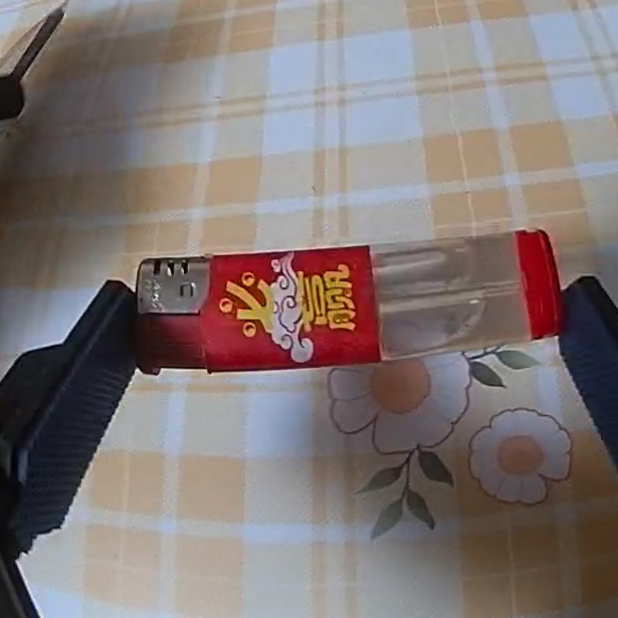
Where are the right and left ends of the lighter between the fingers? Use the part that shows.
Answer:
column 558, row 278 and column 134, row 322
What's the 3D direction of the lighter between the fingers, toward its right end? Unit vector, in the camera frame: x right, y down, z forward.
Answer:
(0.99, -0.10, -0.04)
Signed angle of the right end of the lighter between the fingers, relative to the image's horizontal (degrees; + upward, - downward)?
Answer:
6
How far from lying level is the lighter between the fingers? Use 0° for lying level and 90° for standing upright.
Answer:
8°
